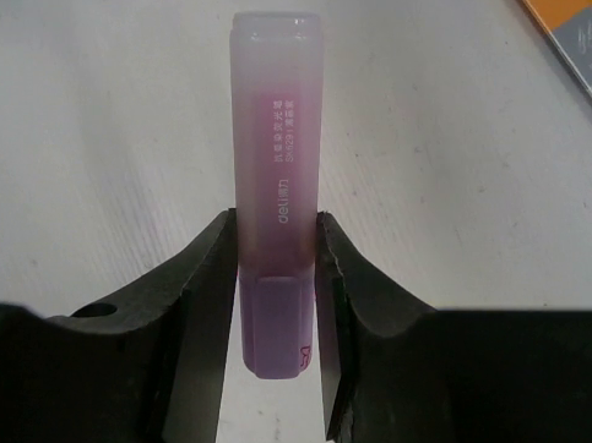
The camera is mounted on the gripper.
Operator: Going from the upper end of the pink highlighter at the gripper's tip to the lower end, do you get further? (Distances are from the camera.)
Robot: Yes.
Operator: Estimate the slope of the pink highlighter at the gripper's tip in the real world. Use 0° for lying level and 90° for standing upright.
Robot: 19°.
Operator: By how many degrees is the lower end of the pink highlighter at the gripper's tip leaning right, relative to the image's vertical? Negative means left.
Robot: 1
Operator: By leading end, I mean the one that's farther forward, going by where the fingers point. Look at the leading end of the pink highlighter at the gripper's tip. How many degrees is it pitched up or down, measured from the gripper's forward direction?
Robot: Up by 54°.
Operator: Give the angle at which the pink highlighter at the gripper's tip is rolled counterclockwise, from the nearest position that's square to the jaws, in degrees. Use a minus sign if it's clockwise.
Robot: 1
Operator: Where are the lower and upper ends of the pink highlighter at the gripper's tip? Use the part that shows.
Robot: (281, 378) and (272, 12)
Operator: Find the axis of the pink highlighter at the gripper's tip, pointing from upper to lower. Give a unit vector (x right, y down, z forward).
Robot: [0.01, 0.93, 0.36]
